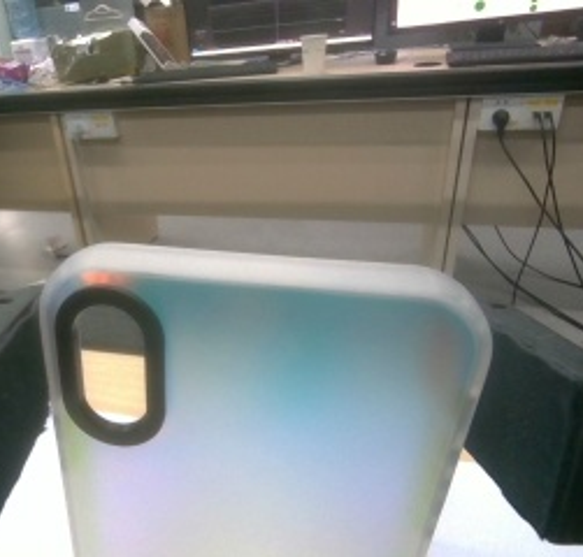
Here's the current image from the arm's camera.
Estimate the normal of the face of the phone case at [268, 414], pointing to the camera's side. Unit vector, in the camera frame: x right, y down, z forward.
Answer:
[0.08, 0.37, -0.93]
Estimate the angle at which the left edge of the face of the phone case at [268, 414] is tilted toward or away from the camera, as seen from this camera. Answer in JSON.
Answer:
{"direction": "toward", "degrees": 2}
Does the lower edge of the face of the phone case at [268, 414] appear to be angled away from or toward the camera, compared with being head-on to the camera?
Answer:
away
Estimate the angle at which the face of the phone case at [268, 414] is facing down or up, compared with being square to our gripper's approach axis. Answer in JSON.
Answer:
{"direction": "down", "degrees": 5}
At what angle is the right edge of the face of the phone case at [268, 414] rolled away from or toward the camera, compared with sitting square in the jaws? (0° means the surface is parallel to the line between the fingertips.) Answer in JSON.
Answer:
{"direction": "toward", "degrees": 6}
